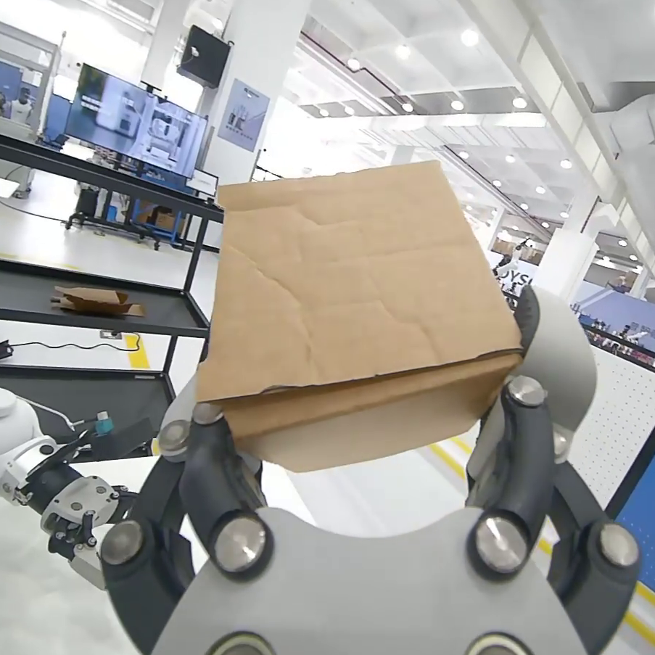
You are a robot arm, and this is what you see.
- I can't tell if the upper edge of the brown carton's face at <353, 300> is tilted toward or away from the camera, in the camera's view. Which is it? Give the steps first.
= Normal (right, down, forward): x=-0.14, y=-0.45, z=-0.88
Result: away
